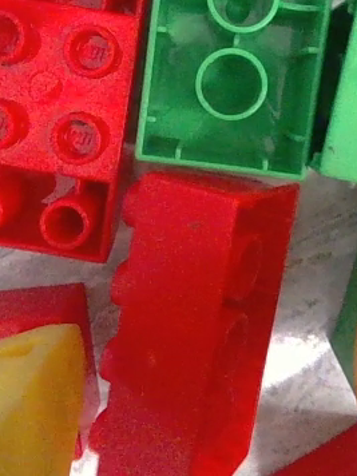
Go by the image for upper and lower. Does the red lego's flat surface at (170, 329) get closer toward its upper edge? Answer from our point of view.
yes
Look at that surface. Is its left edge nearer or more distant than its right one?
more distant
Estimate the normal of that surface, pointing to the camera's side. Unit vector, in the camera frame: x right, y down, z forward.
(-0.40, 0.18, -0.90)
